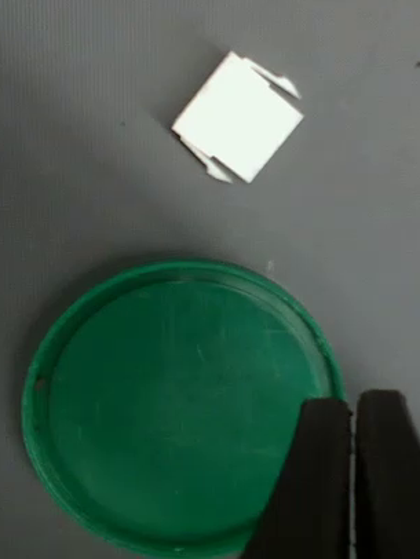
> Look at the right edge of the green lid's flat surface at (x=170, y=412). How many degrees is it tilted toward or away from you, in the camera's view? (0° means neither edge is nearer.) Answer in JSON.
{"direction": "toward", "degrees": 3}
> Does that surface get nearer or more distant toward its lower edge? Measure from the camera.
More distant.
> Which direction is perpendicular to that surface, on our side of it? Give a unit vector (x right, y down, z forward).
(0.00, 0.26, -0.97)
